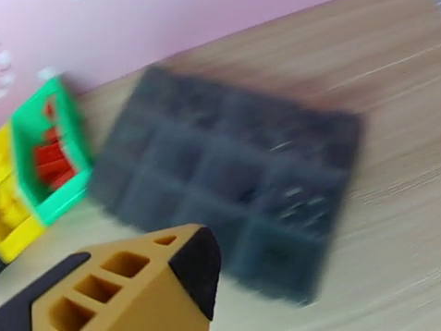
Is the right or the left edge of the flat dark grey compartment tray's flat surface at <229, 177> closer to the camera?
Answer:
The right edge.
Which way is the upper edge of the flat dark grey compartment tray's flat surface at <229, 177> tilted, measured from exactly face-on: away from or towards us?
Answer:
Away from us.
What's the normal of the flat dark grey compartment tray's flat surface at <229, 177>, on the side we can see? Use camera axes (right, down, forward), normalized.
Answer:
x=-0.36, y=-0.40, z=-0.84
